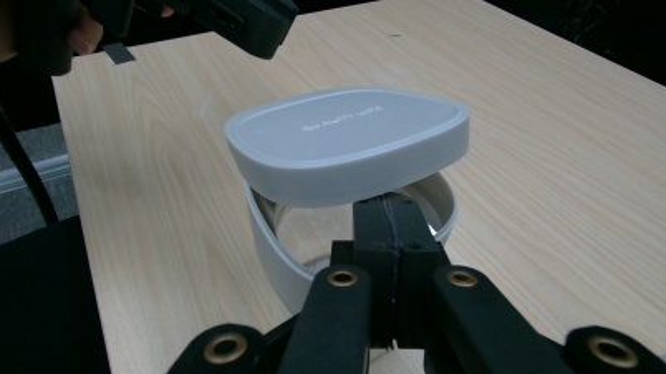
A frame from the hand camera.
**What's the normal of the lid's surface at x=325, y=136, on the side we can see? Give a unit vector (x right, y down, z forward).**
(-0.12, -0.81, -0.57)

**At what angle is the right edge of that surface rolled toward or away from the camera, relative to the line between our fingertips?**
Toward by 6 deg.

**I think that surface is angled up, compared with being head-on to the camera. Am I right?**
Yes.

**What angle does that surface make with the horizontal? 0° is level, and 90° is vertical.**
14 deg.

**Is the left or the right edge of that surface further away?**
Left.

